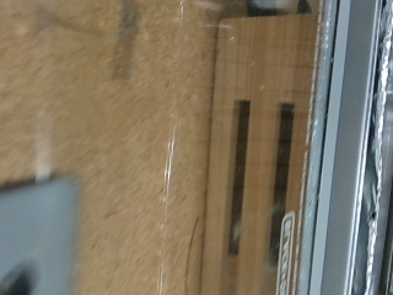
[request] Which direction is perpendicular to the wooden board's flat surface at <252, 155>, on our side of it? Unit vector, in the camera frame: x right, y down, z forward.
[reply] (-0.49, 0.09, -0.87)
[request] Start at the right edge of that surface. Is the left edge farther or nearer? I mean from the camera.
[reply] Farther
